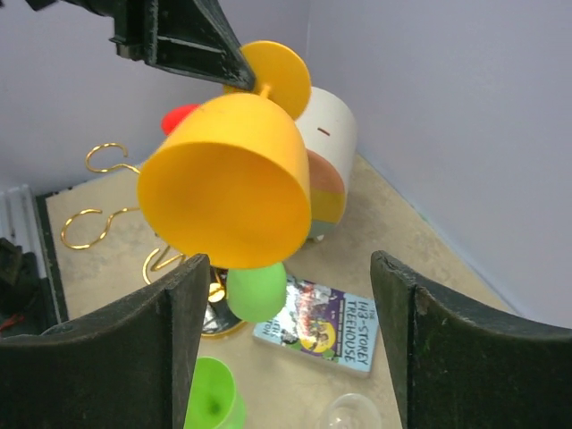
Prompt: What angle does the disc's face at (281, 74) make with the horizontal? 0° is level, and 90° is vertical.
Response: 69 degrees

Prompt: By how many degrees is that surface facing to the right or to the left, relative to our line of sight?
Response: 1 degree to the left

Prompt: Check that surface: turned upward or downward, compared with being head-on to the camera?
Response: downward

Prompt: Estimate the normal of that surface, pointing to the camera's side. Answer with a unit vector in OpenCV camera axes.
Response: (0.00, 0.53, -0.85)

